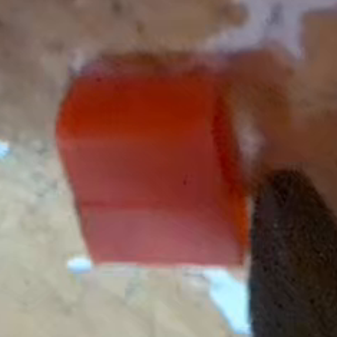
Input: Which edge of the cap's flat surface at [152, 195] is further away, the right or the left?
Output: left
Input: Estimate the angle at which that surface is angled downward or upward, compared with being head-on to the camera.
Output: down by 49 deg
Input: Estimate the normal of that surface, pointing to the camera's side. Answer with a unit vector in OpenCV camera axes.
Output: x=-0.12, y=0.74, z=-0.66
